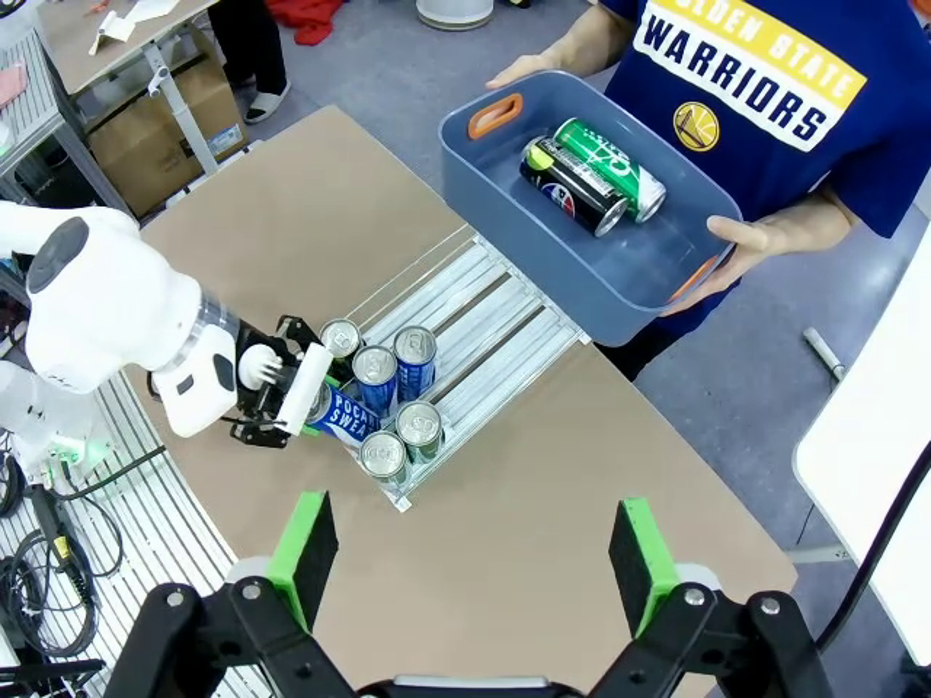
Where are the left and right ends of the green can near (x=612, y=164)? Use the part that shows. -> (x=562, y=124) and (x=660, y=206)
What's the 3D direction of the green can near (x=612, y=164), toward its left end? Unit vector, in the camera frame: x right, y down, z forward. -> [-0.69, -0.70, 0.17]
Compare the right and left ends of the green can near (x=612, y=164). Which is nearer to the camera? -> right
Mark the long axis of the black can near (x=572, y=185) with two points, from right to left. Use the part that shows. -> (x=617, y=222) and (x=526, y=149)
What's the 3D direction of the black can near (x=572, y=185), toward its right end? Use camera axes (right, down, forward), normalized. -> [0.68, 0.68, -0.26]
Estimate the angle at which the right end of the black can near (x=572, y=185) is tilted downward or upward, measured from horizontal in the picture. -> down by 39 degrees
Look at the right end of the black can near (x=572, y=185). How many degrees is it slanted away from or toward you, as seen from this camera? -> toward by 19 degrees
